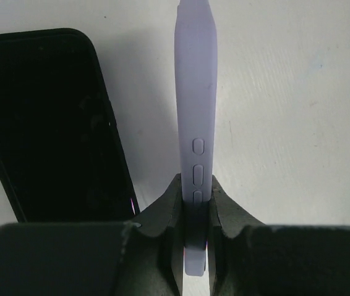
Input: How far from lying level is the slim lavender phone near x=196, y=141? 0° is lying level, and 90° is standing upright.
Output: 24 deg
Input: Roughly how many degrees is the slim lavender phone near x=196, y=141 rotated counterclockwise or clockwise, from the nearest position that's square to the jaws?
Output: clockwise by 1 deg
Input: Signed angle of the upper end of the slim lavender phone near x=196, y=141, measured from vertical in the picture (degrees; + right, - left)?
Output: 0
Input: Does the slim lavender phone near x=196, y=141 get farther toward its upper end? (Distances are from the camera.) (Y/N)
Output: N
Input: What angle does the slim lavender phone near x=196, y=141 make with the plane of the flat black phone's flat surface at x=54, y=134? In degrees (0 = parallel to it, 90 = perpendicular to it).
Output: 23 deg
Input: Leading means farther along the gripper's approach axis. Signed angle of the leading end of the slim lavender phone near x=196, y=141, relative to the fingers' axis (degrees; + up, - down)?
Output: 74
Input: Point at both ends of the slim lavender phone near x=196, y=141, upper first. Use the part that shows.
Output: x=196, y=0 and x=196, y=275
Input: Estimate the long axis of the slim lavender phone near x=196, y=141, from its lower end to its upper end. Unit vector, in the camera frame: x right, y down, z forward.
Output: [-0.05, -0.83, -0.55]
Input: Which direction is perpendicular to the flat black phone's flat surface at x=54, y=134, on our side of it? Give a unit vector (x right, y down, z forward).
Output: [0.28, 0.14, -0.95]
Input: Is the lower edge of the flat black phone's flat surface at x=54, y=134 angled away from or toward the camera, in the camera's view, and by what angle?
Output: away from the camera by 5 deg
